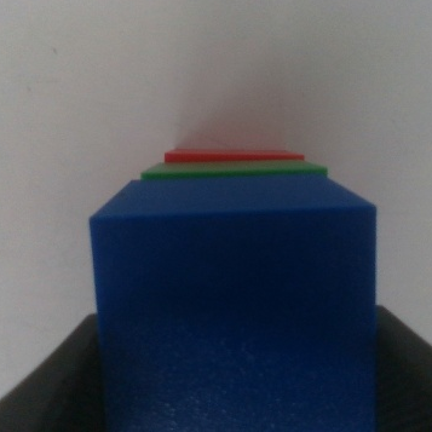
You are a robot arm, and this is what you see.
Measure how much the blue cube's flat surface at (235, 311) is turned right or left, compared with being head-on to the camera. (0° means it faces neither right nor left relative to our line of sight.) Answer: 5 deg right
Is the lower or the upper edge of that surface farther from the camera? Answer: the lower edge
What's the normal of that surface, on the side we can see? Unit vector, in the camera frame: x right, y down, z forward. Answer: x=0.05, y=0.10, z=-0.99
